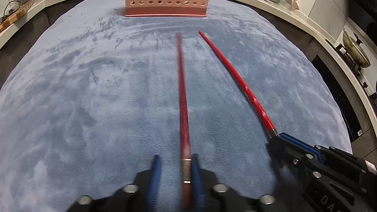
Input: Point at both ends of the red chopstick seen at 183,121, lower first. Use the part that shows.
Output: 187,208 and 178,33
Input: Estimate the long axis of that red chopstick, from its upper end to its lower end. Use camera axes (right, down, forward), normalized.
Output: [0.06, 0.81, -0.58]
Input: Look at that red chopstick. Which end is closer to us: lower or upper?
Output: Lower.
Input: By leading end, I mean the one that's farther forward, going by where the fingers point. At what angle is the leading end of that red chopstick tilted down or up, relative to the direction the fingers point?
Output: 44 deg up.
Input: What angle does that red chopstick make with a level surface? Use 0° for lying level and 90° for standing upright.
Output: 0 deg.
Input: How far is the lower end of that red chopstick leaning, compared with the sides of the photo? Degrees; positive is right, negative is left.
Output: 3
